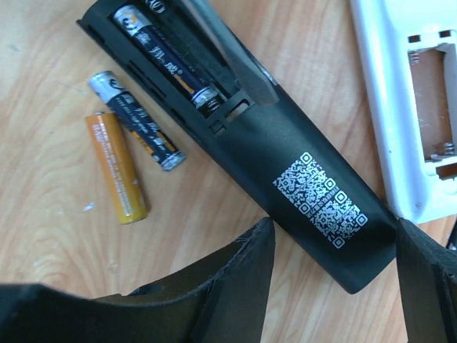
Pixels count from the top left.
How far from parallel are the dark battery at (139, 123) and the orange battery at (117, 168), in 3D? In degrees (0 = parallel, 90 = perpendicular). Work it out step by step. Ends: upper (98, 73); lower (176, 166)
Axis, lower to upper (right, down, forward): (-0.61, -0.79, -0.02)
Other ends: upper (99, 112); lower (134, 221)
Other axis, lower to upper: (-0.27, -0.96, 0.01)
Result: 22°.
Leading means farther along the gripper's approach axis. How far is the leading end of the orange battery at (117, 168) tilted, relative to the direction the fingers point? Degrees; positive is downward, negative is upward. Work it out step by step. Ends: upper (99, 112); lower (134, 221)
Axis, lower to upper (right, down, forward): (-0.27, -0.96, 0.01)
Fingers: (0.20, -0.75, 0.63)
Result: -45
